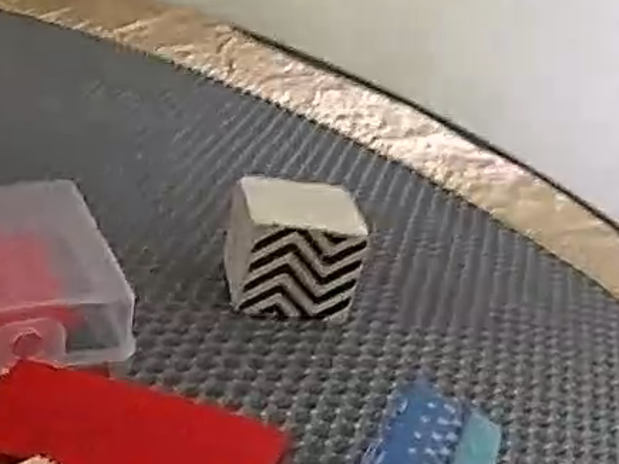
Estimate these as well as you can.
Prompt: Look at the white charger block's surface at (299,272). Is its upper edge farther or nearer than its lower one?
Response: Nearer

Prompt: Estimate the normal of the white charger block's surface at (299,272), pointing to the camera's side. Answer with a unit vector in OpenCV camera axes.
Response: [0.12, 0.43, -0.89]

